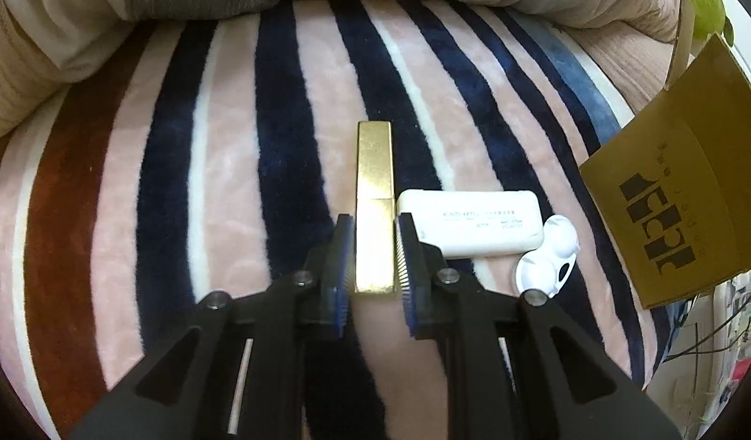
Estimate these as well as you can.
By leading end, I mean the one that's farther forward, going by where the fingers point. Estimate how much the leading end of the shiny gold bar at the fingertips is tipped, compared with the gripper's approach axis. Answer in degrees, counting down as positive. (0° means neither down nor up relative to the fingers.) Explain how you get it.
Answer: Ends: upper (375, 120); lower (375, 294)
Axis, lower to upper (right, down, forward): x=0.00, y=-0.96, z=0.29
Fingers: x=-0.01, y=-0.50, z=0.87
Result: -43
